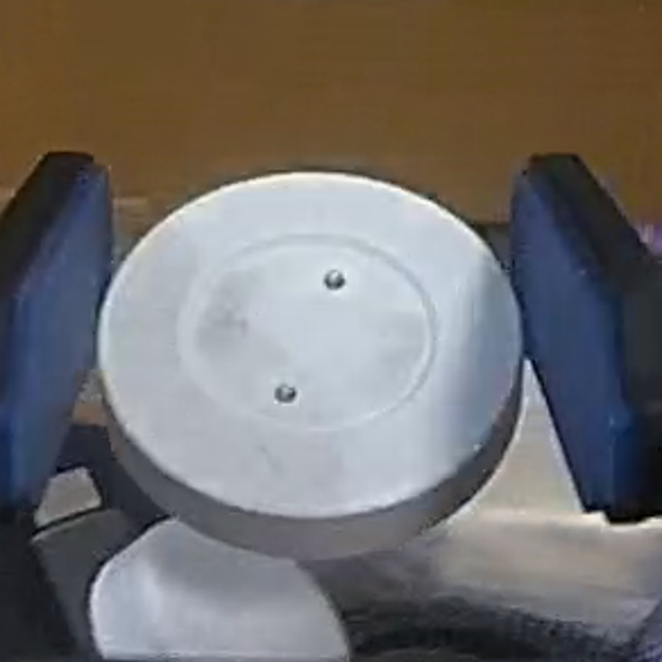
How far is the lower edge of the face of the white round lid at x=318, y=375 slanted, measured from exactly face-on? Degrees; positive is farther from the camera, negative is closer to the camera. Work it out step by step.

Normal (right, down, forward): x=0.03, y=-0.41, z=-0.91
Result: -23

